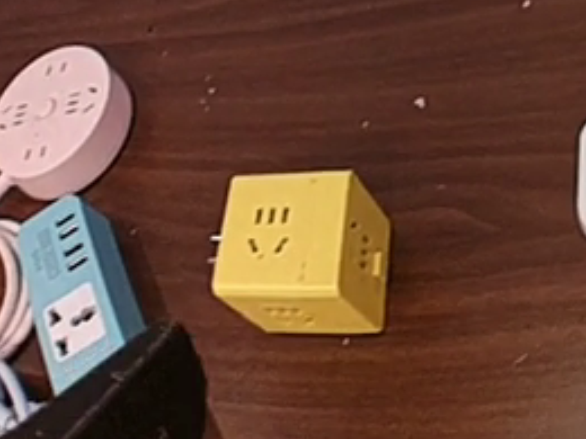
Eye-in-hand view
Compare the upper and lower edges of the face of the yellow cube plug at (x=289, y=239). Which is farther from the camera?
Upper

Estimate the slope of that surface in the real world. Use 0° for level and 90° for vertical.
2°

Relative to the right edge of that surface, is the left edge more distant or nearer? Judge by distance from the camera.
More distant

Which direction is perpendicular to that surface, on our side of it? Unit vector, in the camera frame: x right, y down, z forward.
(-0.39, -0.41, -0.83)

